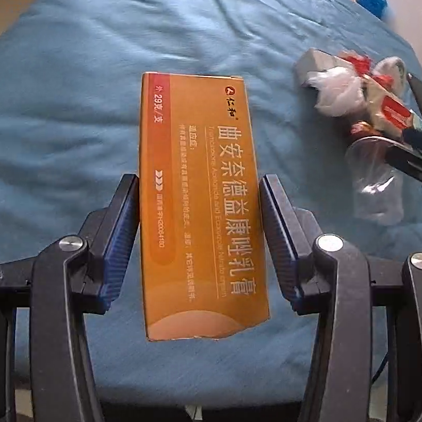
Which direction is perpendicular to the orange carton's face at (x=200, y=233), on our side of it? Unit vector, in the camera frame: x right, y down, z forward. [0.28, -0.20, -0.94]
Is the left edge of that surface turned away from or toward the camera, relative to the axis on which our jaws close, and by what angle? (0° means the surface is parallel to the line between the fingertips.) Toward by 14°.
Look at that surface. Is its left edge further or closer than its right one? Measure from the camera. Closer.
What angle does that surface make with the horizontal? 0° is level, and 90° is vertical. 11°.
